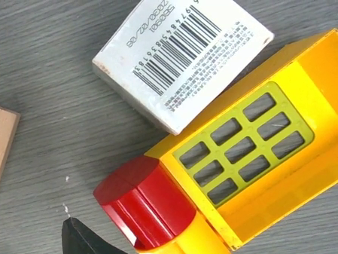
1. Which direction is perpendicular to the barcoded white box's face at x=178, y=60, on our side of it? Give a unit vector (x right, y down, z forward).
(0.21, 0.06, -0.97)
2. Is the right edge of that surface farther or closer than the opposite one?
Farther.
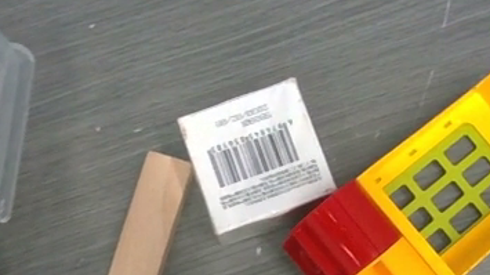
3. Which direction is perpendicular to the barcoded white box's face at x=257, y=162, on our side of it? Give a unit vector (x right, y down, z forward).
(-0.02, -0.29, -0.96)
